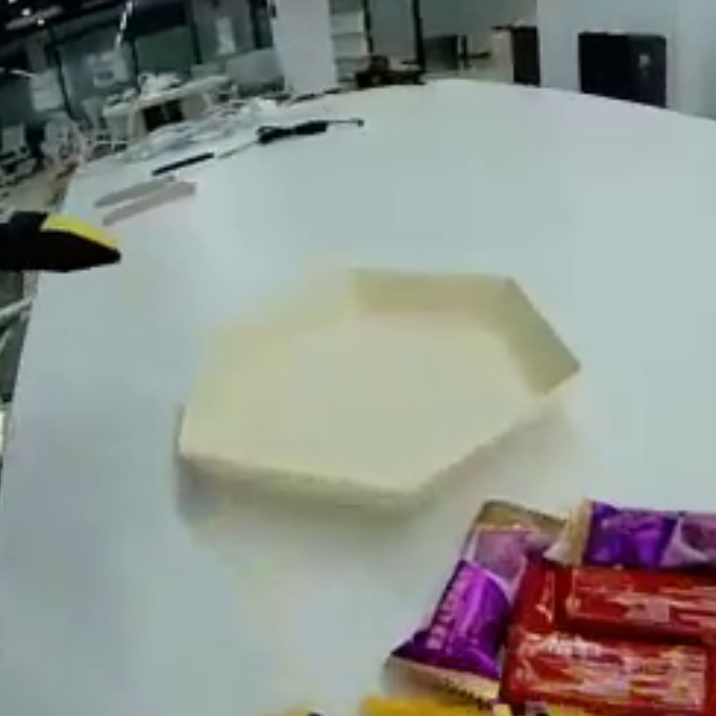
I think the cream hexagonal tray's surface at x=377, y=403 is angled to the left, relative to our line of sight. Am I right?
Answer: Yes
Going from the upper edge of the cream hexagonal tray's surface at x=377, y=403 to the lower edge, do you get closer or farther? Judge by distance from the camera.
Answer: Closer
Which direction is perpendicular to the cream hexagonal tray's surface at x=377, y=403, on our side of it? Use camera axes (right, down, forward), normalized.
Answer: (-0.16, -0.84, -0.51)
